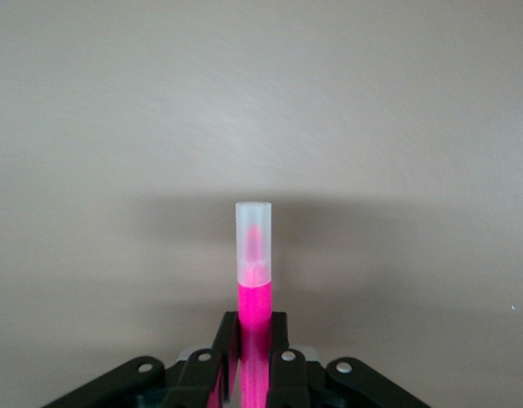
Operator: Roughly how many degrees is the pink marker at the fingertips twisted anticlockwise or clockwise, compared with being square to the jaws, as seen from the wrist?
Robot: 1 degree clockwise
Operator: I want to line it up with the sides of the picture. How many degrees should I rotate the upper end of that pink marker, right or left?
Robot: 0 degrees
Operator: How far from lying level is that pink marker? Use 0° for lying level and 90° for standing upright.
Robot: 5 degrees
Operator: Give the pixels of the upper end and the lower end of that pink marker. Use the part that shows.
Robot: (254, 202) and (254, 407)
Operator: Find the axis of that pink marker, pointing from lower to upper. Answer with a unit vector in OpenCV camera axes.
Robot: [0.00, -1.00, -0.02]
